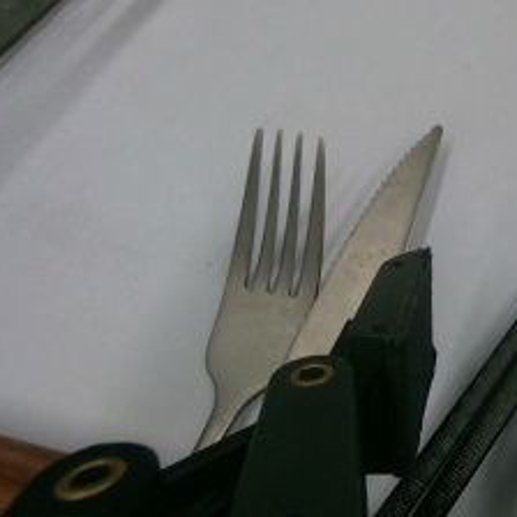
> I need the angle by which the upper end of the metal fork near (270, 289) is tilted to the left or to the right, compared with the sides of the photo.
To the right by 22 degrees.
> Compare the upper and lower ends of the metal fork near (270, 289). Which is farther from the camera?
The upper end.
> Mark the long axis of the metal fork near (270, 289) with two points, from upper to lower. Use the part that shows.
(328, 144) and (206, 450)
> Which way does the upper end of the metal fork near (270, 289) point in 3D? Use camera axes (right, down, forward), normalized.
[0.33, -0.84, 0.42]
